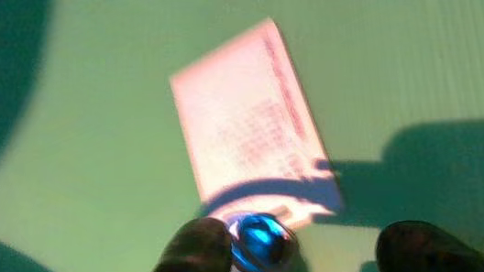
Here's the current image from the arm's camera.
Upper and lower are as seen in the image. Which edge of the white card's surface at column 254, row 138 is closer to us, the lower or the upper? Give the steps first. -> Normal (right, down, forward): x=-0.42, y=-0.32, z=-0.85
Result: lower
